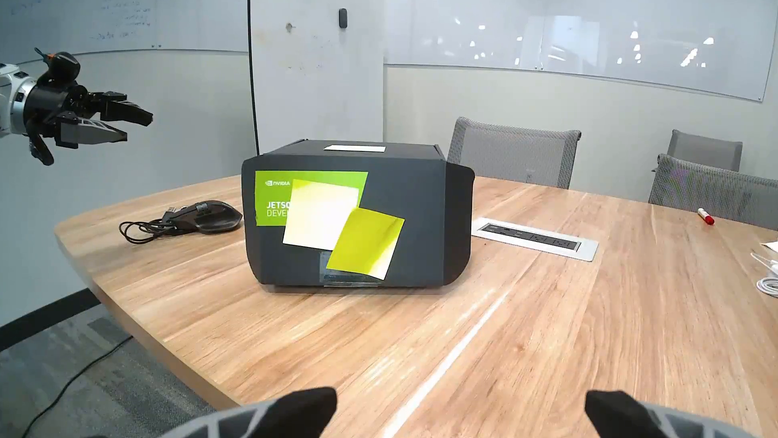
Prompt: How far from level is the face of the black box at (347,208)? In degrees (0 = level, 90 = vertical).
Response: 69°.

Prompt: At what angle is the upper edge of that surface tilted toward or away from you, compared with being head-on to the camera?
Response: 5° away.

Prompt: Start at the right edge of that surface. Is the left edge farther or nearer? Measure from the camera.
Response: Farther.

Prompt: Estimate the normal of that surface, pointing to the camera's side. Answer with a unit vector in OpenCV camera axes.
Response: x=-0.08, y=-0.07, z=-0.99

